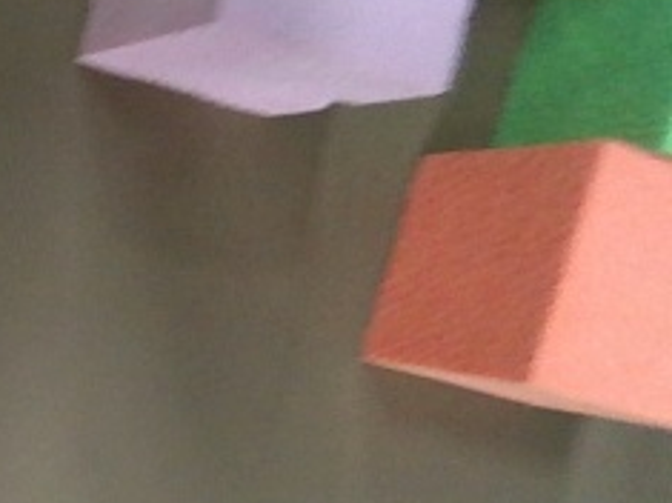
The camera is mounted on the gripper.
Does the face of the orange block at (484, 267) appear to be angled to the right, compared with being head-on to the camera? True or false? false
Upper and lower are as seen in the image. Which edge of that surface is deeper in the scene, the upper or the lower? the upper edge
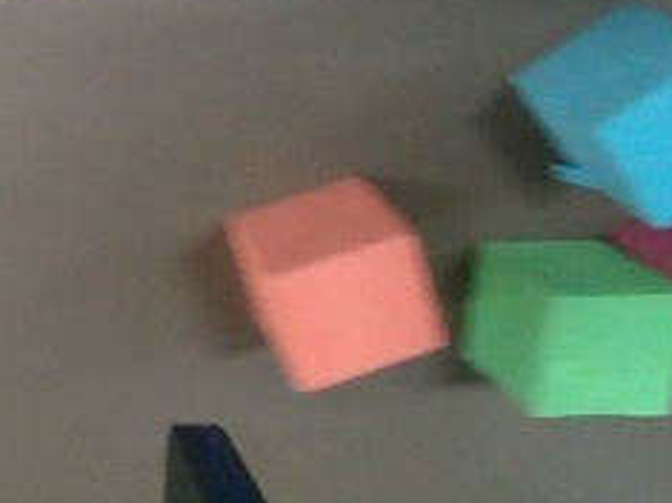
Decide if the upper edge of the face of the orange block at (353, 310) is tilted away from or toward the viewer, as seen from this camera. toward the viewer
